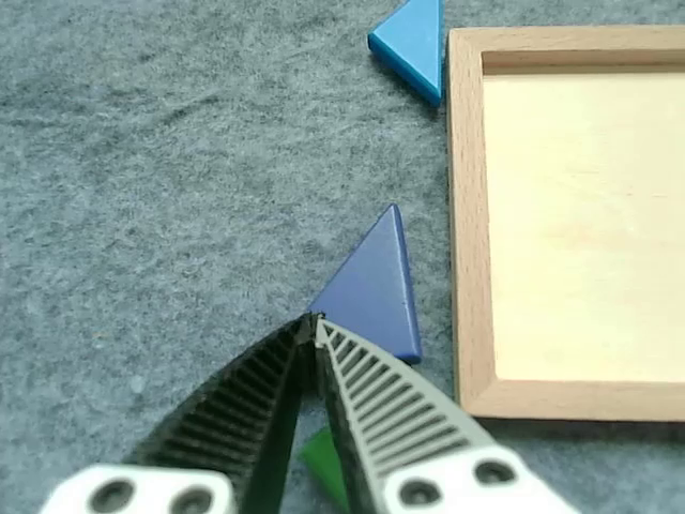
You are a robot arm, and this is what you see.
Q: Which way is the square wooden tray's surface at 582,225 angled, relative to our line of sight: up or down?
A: Up
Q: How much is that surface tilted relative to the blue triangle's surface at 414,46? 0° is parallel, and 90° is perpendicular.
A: 2°
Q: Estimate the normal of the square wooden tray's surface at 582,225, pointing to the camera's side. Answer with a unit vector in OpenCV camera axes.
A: (-0.04, -0.25, -0.97)
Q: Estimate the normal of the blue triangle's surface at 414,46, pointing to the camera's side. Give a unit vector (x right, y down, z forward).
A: (-0.07, -0.26, -0.96)
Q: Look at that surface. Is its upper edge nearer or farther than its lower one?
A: Farther
